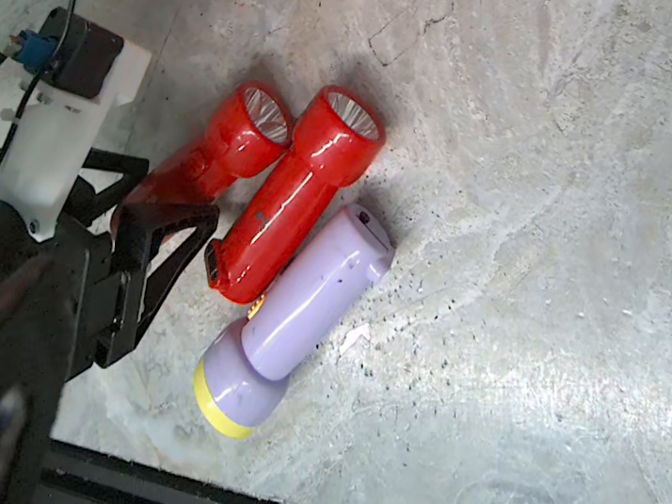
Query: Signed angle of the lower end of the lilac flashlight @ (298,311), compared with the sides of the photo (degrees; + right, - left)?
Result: -40
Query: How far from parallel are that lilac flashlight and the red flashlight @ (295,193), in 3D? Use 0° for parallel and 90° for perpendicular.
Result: 7°
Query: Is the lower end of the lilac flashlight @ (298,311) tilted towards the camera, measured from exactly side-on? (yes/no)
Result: no
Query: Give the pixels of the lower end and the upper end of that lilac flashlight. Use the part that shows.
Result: (207,420) and (376,218)
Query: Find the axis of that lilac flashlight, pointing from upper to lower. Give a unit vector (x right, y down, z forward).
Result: (-0.65, 0.66, 0.39)
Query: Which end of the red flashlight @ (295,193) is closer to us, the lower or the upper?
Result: upper
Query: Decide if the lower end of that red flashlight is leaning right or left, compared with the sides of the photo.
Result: left
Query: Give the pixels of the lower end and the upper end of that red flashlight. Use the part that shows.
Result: (220,295) and (362,103)
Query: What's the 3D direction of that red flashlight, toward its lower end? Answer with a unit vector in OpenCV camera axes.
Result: (-0.59, 0.65, 0.48)
